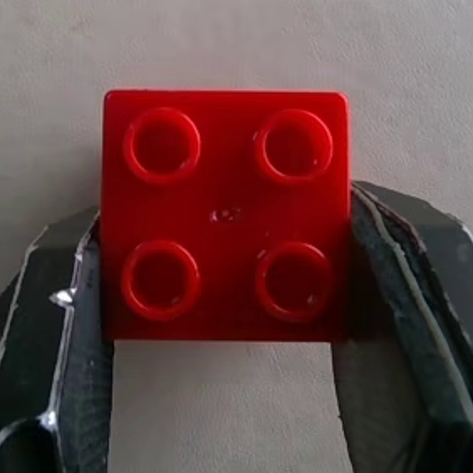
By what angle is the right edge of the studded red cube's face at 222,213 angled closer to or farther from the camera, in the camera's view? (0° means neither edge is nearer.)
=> 2 degrees farther
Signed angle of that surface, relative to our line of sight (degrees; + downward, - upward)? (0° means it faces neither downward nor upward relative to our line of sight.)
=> 1
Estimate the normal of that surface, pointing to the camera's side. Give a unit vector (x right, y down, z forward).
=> [0.05, 0.04, -1.00]
